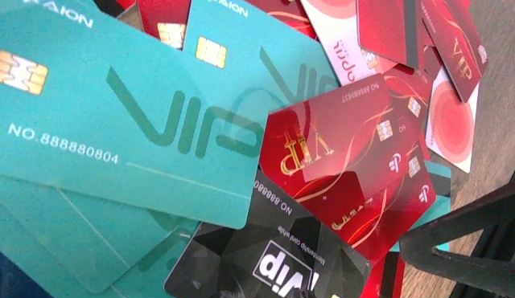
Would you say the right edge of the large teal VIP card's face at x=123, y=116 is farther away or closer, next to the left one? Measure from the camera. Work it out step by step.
Normal (right, down, forward): [0.50, -0.17, -0.85]
Result: farther away
